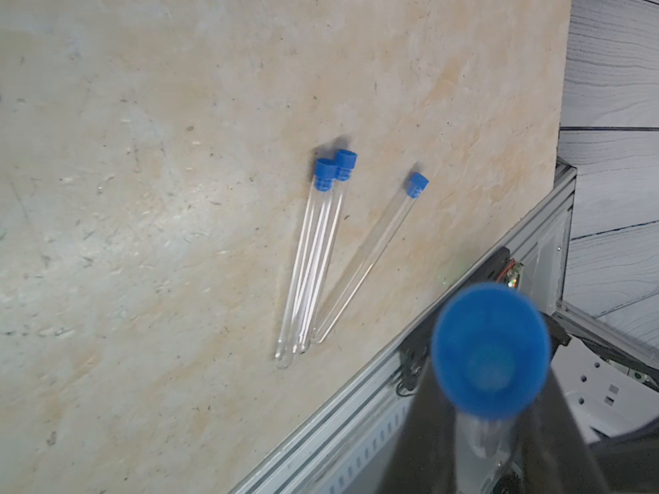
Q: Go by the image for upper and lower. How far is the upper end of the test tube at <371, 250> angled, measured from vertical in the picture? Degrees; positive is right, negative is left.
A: 33
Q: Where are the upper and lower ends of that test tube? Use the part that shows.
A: <421, 174> and <314, 338>
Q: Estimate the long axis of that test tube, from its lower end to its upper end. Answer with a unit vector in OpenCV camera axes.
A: (0.58, -0.81, -0.02)
